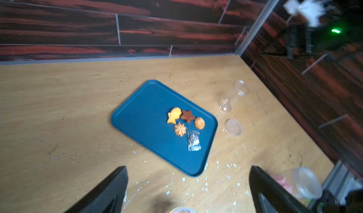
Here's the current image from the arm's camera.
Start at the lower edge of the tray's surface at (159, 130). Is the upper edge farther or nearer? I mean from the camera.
Farther

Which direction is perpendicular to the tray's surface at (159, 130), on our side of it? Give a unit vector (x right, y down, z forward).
x=0.27, y=-0.56, z=-0.79

